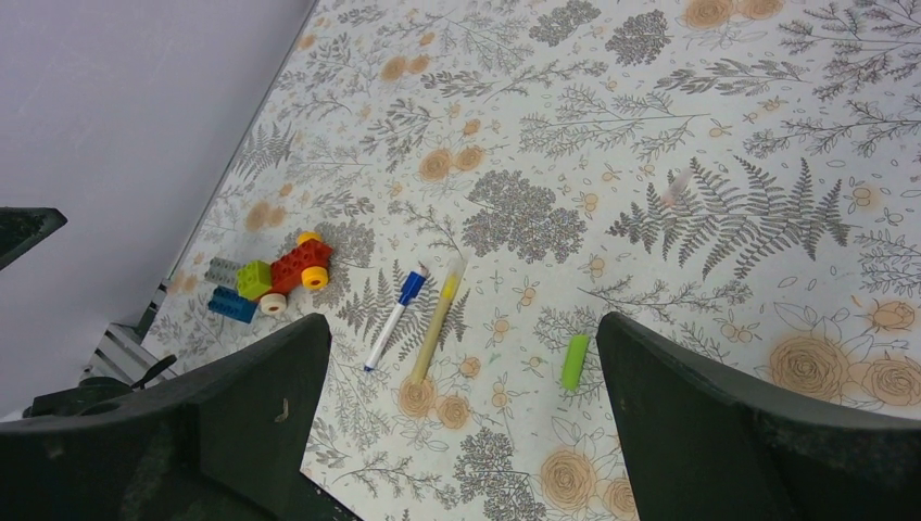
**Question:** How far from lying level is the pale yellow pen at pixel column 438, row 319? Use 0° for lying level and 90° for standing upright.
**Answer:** 3°.

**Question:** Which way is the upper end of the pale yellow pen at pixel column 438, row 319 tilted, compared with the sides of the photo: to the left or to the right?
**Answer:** To the right.

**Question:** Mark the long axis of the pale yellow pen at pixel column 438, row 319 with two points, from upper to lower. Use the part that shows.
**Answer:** column 461, row 258 and column 414, row 383

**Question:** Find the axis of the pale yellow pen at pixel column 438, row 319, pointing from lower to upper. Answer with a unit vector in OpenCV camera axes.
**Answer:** [0.34, -0.91, 0.26]

